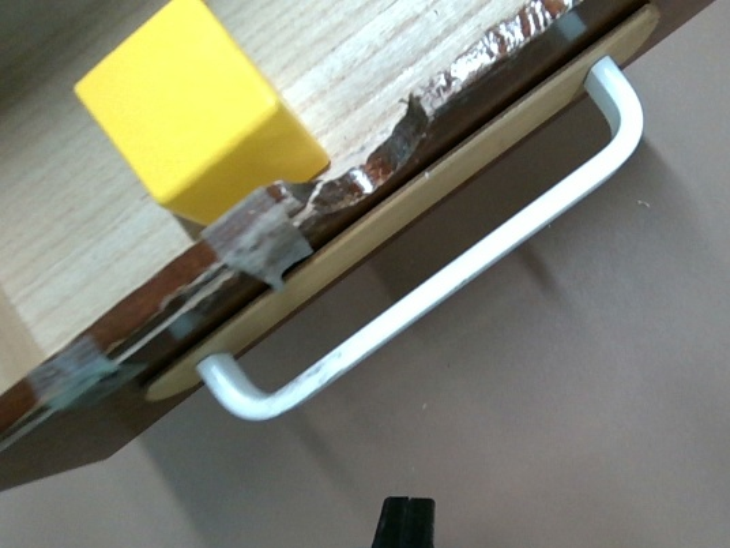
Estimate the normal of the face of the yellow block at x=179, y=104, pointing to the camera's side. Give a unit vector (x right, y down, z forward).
(-0.24, -0.13, -0.96)

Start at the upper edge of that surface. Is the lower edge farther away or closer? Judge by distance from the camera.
Closer.

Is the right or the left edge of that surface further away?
The left edge.

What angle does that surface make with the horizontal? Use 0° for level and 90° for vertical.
3°.

